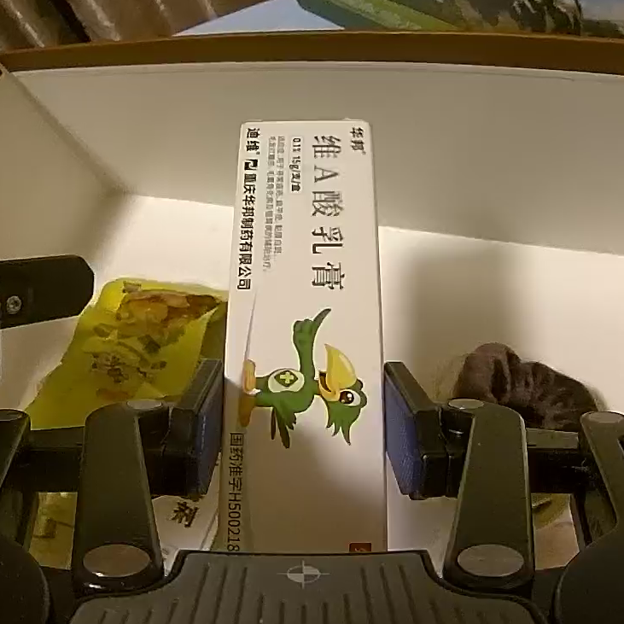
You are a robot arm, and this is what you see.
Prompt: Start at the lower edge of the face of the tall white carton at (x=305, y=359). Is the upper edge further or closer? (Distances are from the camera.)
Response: further

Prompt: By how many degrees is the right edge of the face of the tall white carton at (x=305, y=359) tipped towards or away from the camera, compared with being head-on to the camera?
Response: 2 degrees towards

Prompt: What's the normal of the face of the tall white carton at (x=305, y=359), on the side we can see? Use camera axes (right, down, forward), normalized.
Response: (-0.03, -0.39, -0.92)

